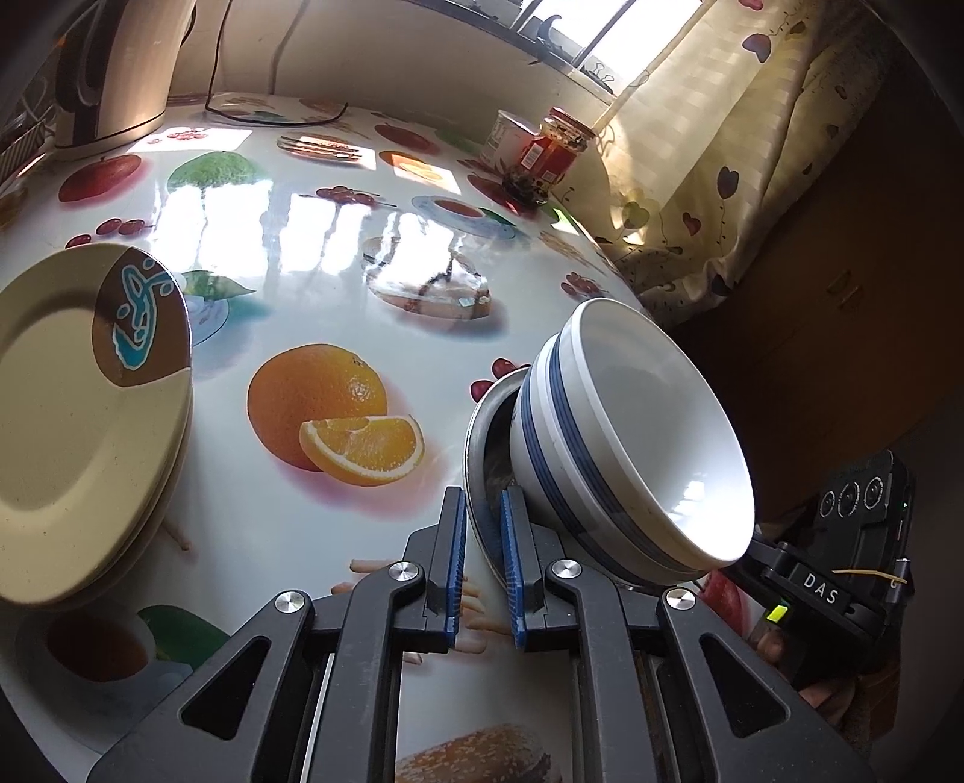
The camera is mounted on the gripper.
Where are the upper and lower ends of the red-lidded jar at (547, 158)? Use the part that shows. (574, 117) and (520, 200)
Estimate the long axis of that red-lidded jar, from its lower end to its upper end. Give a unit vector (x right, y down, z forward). (0.44, -0.57, -0.69)
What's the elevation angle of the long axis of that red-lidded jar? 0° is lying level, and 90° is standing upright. 87 deg
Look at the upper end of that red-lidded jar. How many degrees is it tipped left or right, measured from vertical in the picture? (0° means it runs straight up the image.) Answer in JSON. {"direction": "right", "degrees": 33}
